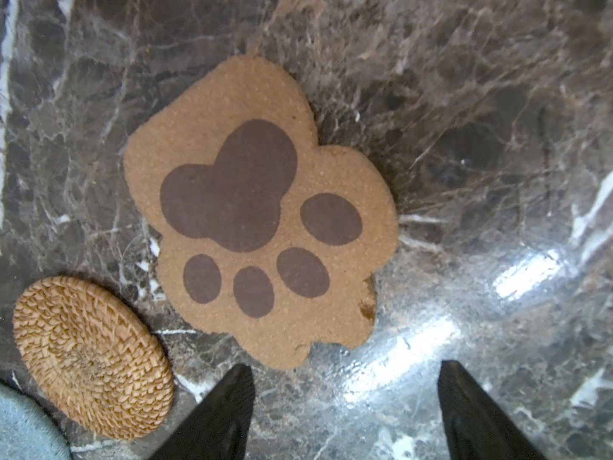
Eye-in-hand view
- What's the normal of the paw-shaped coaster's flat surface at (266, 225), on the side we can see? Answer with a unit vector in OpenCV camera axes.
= x=-0.31, y=0.34, z=-0.89
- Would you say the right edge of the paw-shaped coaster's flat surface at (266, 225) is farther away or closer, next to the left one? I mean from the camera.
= Closer.
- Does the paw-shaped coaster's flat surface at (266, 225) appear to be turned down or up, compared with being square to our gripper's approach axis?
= Up.
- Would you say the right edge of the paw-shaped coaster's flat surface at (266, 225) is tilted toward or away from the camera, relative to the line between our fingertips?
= Toward the camera.
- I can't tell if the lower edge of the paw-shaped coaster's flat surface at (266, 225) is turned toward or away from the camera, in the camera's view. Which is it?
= Away from the camera.
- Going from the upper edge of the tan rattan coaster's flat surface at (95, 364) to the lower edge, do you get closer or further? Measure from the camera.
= Further.
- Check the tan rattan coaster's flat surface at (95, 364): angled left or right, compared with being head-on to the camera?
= Left.
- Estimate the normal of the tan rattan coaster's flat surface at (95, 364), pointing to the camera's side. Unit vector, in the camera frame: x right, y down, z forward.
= x=-0.31, y=0.34, z=-0.89
